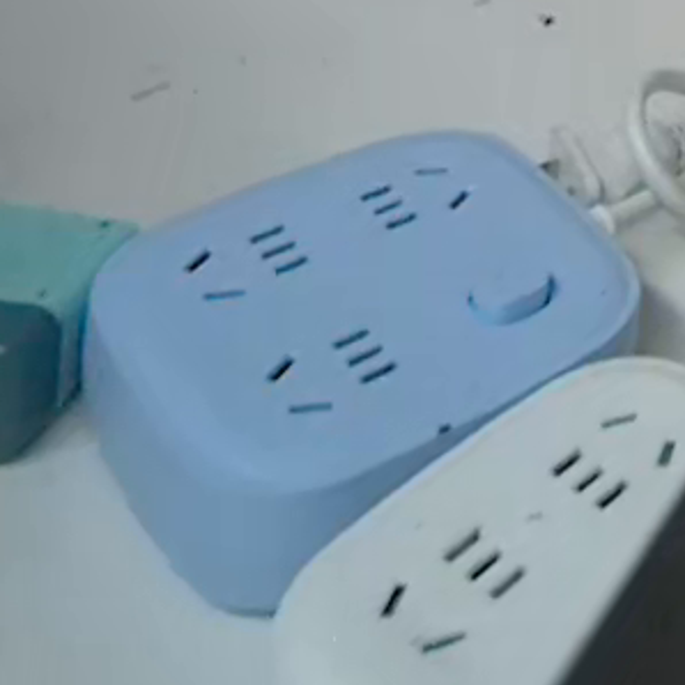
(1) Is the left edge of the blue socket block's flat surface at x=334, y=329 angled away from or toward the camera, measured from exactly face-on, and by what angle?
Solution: away from the camera by 1°
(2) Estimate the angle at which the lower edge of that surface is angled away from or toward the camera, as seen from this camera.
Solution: toward the camera by 52°
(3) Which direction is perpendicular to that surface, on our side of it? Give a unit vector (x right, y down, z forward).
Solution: x=-0.01, y=-0.79, z=-0.62
